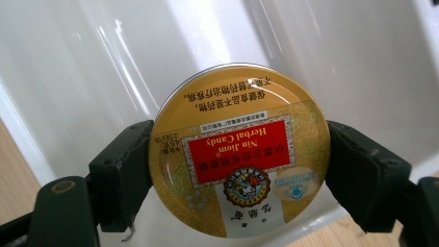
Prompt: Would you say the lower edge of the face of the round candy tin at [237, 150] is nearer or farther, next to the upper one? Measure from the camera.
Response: farther

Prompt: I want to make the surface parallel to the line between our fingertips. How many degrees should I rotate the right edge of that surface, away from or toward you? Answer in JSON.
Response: {"turn": "toward", "degrees": 2}

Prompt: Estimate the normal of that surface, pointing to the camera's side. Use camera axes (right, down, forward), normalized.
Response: x=0.05, y=0.19, z=-0.98

